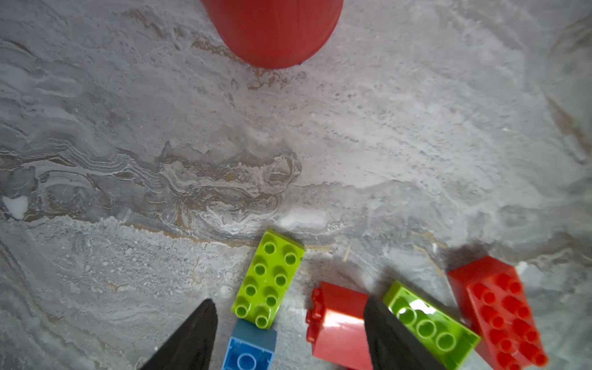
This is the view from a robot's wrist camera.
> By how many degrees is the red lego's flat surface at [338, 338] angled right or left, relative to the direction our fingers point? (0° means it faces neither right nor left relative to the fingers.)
Left by 6°
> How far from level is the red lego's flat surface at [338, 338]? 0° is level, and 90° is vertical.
2°
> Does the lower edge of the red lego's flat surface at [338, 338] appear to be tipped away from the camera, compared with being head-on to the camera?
Yes
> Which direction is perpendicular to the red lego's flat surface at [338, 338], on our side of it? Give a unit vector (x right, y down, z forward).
[-0.06, 0.09, -0.99]
